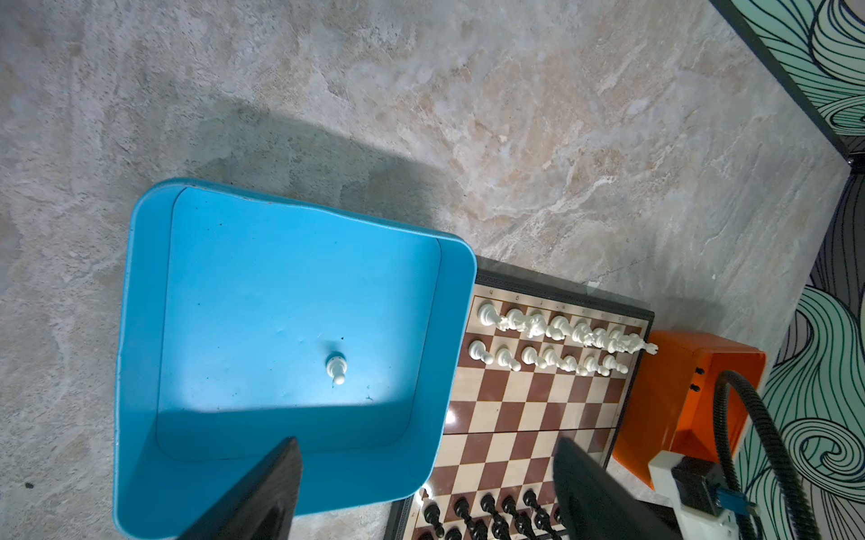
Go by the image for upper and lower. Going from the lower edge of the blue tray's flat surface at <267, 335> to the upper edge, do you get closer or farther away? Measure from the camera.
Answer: Closer.
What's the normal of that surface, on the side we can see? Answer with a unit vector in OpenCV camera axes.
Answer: [0.40, 0.19, -0.89]
